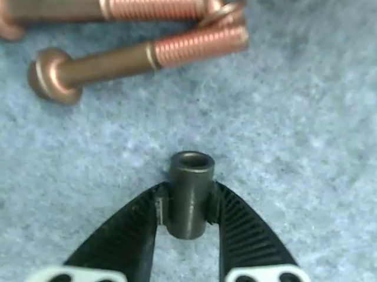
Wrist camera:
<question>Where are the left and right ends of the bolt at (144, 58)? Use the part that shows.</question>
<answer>(30, 84) and (248, 34)</answer>
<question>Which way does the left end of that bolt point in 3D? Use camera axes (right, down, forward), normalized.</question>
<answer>(-0.95, 0.13, 0.29)</answer>
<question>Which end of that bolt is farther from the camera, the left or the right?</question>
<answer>The left end</answer>
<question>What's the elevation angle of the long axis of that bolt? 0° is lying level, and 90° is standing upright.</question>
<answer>10°</answer>
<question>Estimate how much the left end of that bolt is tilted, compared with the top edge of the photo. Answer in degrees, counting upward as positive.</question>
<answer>-13</answer>
